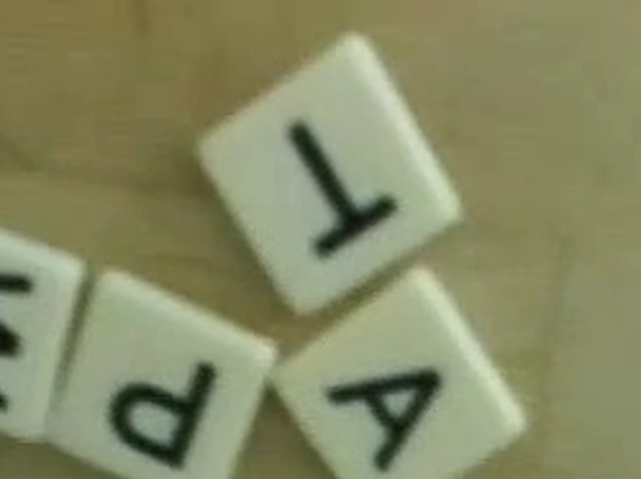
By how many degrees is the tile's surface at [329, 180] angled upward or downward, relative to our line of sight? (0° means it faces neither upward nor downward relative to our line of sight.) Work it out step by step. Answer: Normal (right, down, forward): (-0.13, 0.15, -0.98)
Result: 7 deg downward
